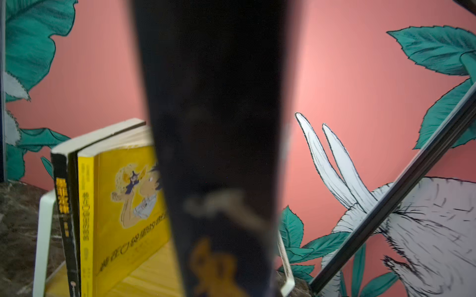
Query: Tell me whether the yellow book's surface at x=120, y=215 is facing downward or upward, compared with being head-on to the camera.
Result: downward
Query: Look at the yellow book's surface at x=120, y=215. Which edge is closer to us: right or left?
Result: the left edge
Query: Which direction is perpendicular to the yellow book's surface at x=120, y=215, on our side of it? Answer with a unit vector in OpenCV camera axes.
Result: x=0.90, y=0.34, z=-0.26
